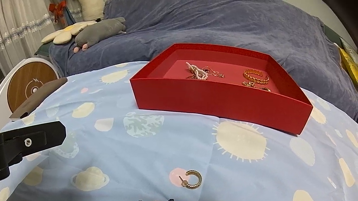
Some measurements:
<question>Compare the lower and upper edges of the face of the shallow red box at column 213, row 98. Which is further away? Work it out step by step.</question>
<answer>Normal (right, down, forward): [-0.23, 0.52, -0.82]
Result: Lower</answer>
